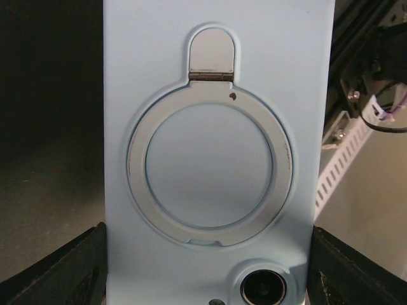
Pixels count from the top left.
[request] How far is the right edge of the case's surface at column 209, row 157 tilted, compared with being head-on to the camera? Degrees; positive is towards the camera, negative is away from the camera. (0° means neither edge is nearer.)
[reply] 1
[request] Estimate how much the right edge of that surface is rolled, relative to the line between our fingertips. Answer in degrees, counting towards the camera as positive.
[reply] 1
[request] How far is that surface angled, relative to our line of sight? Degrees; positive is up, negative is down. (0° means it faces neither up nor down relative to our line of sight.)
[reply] -6
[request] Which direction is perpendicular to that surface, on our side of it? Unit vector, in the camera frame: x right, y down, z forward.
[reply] (-0.04, 0.09, -1.00)
